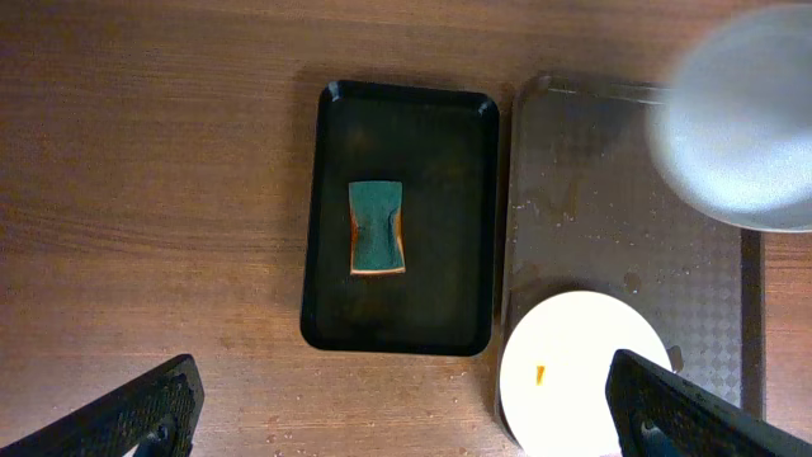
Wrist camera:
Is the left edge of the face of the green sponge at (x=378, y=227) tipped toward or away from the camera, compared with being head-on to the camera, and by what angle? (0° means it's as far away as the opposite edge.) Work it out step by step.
Normal (right, down, forward): (0.09, -0.11, -0.99)
Result: Toward by 1°
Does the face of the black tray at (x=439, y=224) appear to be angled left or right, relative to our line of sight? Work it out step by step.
Normal (right, down, forward): (0.09, -0.11, -0.99)
Result: Right
